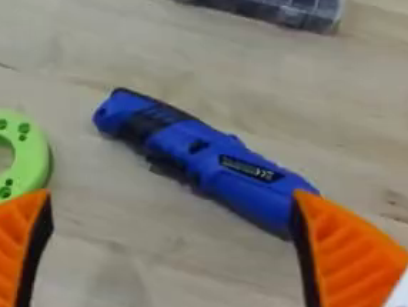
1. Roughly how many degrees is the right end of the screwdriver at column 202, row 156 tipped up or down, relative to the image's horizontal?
down by 29 degrees
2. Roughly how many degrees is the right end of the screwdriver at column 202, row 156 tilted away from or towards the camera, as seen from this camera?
towards the camera by 7 degrees
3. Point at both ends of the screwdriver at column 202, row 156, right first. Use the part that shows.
column 305, row 213 and column 100, row 100
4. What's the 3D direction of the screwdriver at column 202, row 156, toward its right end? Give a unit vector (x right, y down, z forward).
(0.87, 0.48, -0.11)
